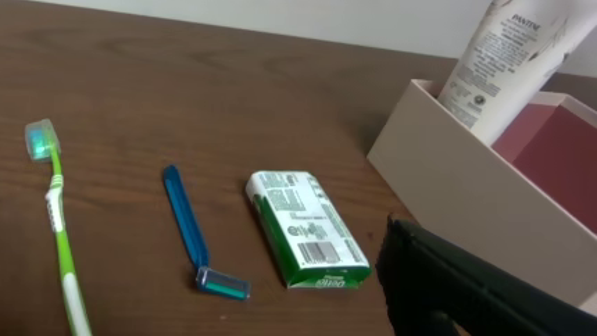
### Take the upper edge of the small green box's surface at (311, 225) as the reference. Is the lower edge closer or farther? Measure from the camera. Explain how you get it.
Normal (right, down, forward): (0.36, -0.72, -0.59)
Result: Closer.

